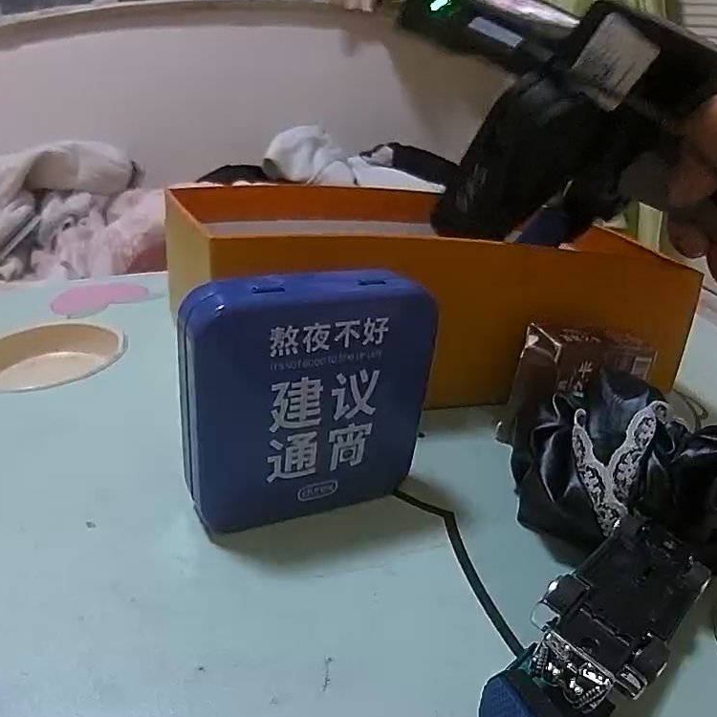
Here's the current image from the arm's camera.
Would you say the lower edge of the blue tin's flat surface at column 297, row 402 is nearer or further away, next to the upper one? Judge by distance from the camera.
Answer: Further away
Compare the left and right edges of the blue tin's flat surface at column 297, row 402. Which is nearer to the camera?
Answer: Left
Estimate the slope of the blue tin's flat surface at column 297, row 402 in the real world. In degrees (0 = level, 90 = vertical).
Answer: 88°
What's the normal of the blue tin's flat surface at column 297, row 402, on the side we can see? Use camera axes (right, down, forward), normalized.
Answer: [0.50, 0.41, -0.76]
